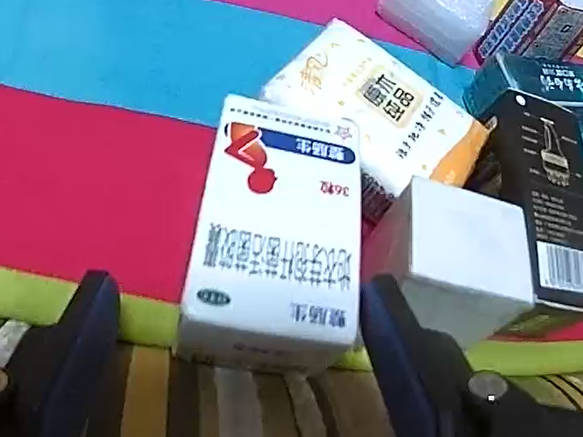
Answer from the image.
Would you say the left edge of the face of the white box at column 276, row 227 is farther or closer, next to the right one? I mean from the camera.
Closer.
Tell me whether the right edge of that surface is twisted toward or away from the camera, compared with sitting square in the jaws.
Away.
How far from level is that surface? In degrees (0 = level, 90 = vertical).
2°.
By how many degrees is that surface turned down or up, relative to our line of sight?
Up by 23°.
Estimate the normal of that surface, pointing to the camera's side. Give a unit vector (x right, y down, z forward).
(0.26, -0.39, -0.88)
